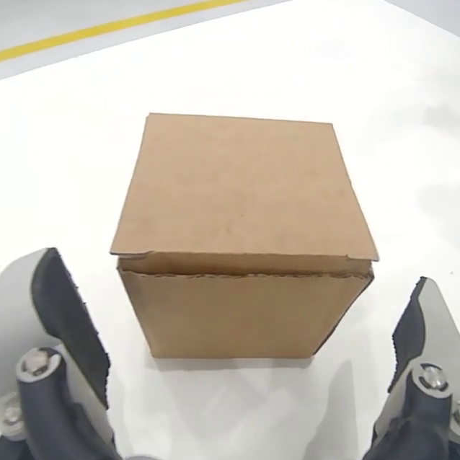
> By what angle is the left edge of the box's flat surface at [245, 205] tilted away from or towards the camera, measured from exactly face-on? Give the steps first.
Normal (right, down, forward): x=0.03, y=-0.67, z=-0.74
Result: Towards the camera by 5°
